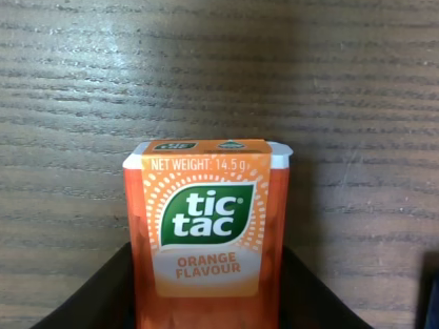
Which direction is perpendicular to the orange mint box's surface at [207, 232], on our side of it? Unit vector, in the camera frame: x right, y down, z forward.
[0.05, 0.21, -0.98]
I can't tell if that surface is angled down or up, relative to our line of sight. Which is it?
down
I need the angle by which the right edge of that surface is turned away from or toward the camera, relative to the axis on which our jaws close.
3° away
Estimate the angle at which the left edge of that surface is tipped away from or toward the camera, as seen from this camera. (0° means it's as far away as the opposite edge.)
1° toward
